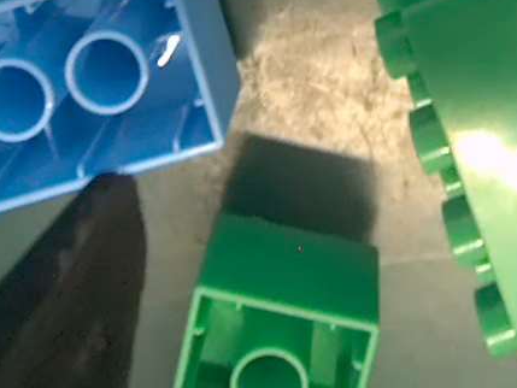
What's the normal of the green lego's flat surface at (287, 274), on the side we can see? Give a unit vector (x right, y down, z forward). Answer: (0.18, -0.77, -0.61)
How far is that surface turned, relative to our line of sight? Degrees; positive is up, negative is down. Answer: 48
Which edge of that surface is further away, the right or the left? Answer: right
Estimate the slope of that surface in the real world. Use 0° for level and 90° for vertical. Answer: 87°
